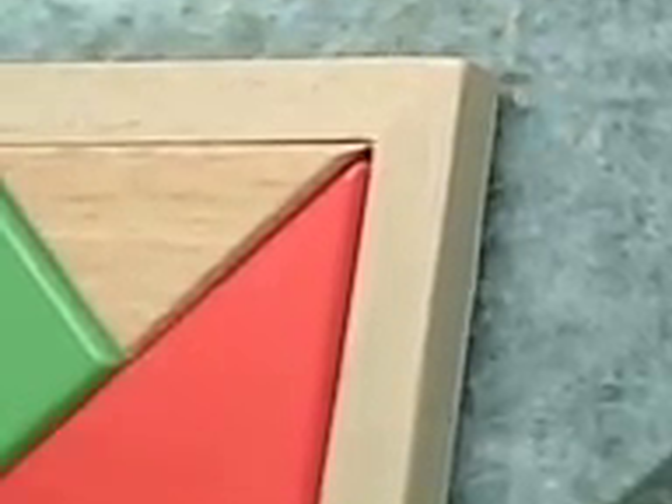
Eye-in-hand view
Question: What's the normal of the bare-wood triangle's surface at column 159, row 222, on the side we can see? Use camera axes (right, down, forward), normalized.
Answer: (-0.51, -0.17, -0.84)

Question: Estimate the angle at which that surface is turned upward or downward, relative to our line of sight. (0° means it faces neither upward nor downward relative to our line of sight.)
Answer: 14 deg up

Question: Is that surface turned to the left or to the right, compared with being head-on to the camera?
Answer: left

